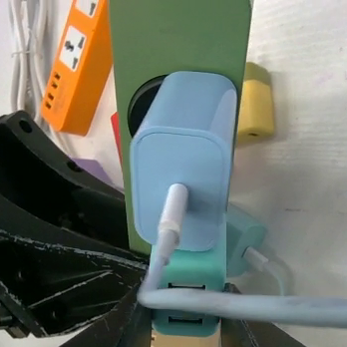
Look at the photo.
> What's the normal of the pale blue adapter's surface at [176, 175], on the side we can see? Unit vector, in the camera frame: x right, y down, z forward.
(-0.13, 0.45, -0.89)
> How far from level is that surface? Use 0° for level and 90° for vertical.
46 deg
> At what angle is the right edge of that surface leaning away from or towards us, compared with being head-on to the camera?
8 deg towards
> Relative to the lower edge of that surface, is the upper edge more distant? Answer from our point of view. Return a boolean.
false
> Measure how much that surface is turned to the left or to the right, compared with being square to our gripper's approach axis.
5 deg left
